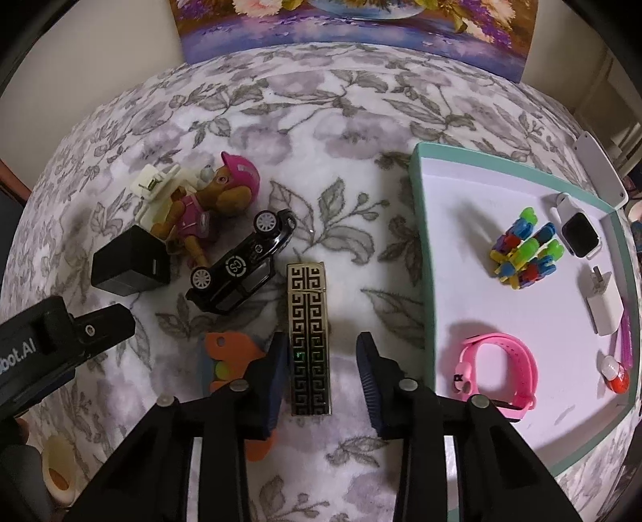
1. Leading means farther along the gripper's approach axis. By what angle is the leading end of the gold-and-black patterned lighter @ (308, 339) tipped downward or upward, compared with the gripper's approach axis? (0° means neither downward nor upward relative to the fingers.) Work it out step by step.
Ends: upper (303, 262); lower (314, 416)
Axis, lower to upper (right, down, forward): [-0.08, -0.94, 0.33]
Fingers: [-0.01, -0.20, 0.98]
Result: 59° up.
